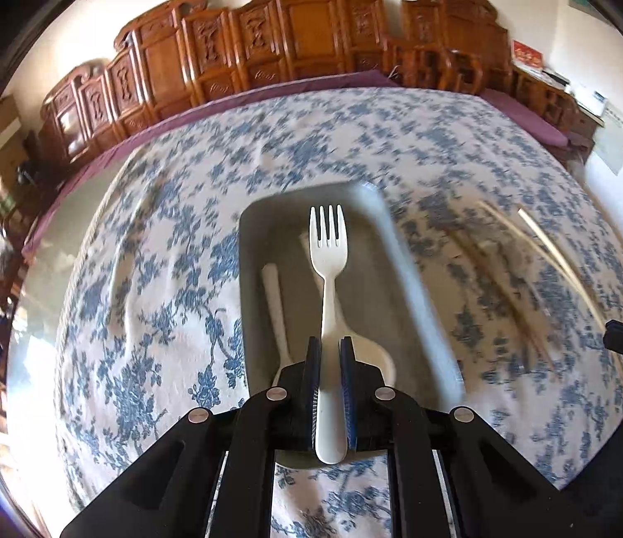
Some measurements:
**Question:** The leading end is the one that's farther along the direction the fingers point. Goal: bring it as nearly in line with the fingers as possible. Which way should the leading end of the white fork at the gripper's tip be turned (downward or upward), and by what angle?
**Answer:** Turn it down by 35 degrees.

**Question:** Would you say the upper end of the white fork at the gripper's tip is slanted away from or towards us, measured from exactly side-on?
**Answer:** Away.

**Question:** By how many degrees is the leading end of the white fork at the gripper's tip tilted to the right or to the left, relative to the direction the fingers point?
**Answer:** Left by 1 degree.

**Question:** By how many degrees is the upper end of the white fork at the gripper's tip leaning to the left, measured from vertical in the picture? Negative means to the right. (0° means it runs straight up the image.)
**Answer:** 1

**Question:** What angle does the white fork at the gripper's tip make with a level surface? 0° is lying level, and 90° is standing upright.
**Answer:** 9 degrees.

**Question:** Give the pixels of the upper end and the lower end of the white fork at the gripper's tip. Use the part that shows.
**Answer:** (327, 205) and (332, 464)

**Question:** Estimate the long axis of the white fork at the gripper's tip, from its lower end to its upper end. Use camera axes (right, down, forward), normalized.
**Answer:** [0.03, -0.74, 0.67]

